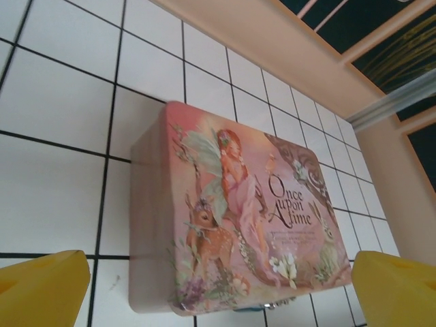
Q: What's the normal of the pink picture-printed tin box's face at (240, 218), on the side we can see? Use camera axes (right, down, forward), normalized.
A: [0.62, -0.40, -0.67]
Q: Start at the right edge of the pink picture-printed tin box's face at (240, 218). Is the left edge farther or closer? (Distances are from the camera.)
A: Closer.
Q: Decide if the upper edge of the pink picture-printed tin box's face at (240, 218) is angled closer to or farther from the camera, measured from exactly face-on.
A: Farther from the camera.
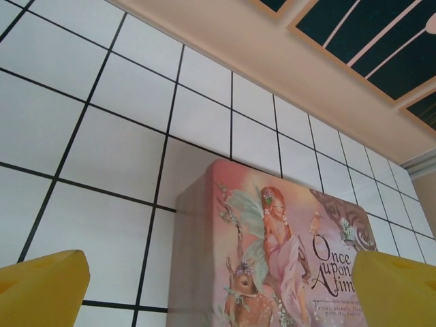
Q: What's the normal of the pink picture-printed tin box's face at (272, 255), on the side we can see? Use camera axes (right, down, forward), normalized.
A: [0.54, -0.45, -0.71]
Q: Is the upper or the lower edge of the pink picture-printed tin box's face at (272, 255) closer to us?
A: The lower edge.
